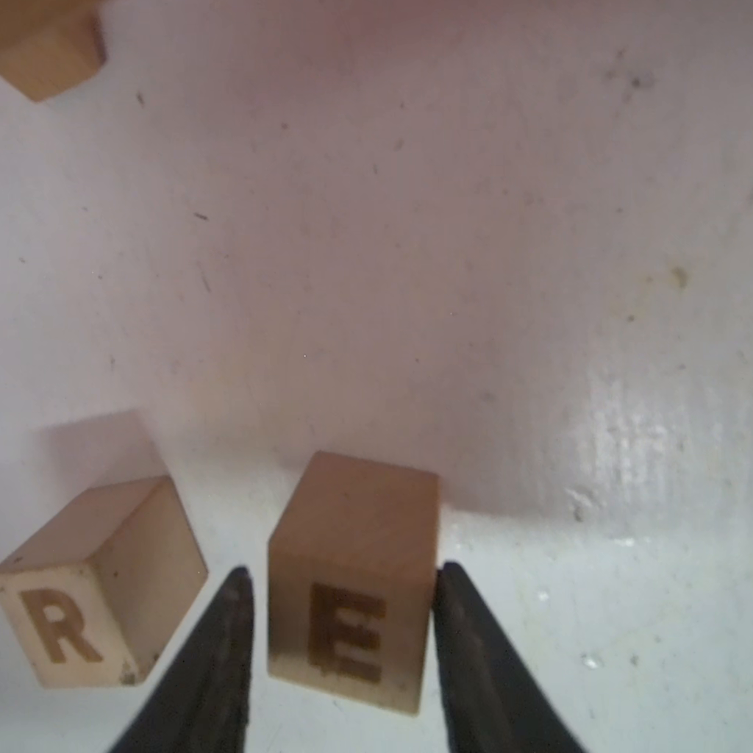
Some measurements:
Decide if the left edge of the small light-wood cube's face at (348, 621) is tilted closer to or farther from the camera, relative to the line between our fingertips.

Farther

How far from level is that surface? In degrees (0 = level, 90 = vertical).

7 deg

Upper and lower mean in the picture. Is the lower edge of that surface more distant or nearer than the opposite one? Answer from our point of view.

More distant

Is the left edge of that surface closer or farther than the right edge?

Farther

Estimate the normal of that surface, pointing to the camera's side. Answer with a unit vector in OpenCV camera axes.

x=-0.14, y=0.28, z=-0.95

